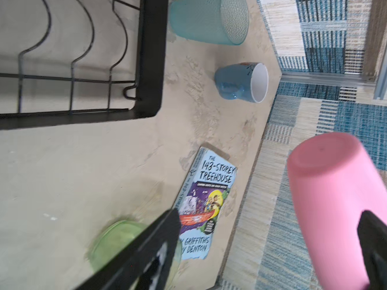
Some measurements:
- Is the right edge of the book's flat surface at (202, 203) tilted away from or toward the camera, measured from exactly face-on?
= Away.
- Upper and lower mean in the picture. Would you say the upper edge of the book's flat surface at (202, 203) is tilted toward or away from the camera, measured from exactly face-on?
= Toward.
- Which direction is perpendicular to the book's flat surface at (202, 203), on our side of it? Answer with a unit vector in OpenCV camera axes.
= [0.67, 0.17, -0.72]
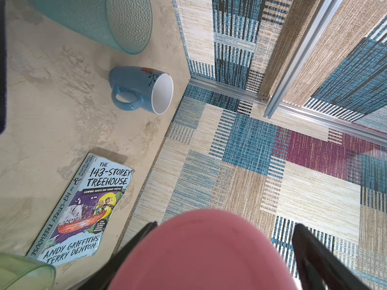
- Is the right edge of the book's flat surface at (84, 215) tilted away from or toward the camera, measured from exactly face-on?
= Away.
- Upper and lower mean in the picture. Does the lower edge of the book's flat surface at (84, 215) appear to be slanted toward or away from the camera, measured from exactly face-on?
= Away.
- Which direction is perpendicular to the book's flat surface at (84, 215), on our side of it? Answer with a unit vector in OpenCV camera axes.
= [0.90, 0.28, -0.33]
